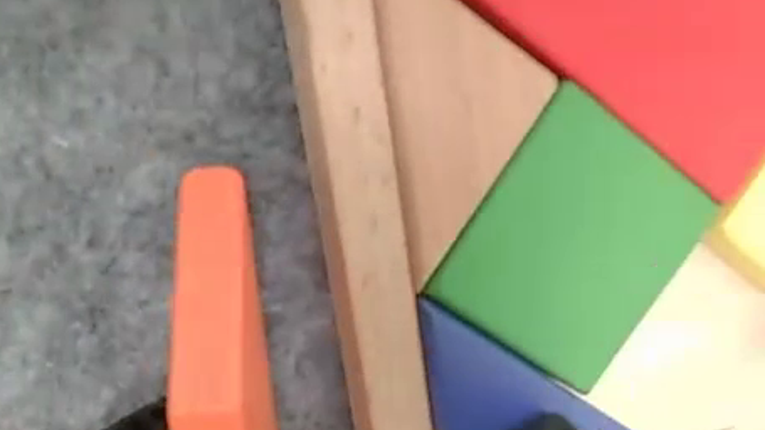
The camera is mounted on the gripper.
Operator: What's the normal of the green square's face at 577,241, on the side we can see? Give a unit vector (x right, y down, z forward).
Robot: (0.43, 0.17, -0.89)
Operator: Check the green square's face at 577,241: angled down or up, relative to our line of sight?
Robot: Down
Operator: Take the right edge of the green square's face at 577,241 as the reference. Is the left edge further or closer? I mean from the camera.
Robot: Closer
